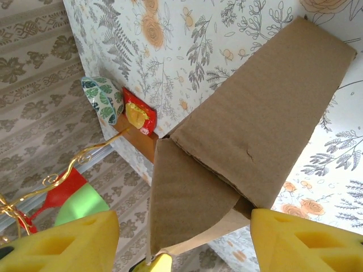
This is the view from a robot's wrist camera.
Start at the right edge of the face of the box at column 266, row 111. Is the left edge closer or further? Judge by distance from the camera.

closer

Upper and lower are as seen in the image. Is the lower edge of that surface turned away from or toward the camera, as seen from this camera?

toward the camera

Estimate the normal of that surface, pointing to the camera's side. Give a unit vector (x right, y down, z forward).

[0.16, -0.45, -0.88]

